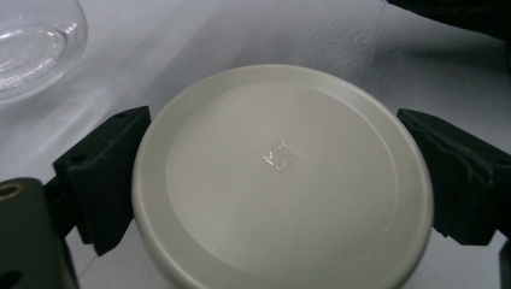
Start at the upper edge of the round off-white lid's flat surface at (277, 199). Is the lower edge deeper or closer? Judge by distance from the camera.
Closer.

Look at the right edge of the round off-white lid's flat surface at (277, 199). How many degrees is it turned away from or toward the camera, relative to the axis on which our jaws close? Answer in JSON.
{"direction": "none", "degrees": 0}

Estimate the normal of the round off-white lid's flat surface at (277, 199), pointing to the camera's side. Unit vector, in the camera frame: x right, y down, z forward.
(0.01, -0.51, -0.86)

